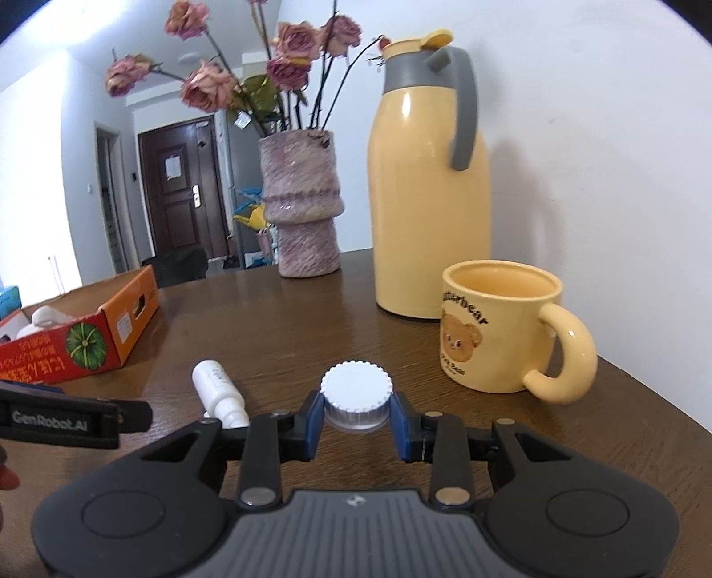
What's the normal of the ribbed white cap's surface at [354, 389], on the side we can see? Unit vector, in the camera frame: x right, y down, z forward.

(-0.03, -0.89, -0.45)

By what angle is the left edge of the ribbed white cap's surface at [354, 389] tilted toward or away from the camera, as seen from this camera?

3° away from the camera

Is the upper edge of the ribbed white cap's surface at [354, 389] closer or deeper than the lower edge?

Deeper

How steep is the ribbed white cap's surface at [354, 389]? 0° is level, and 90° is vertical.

8°

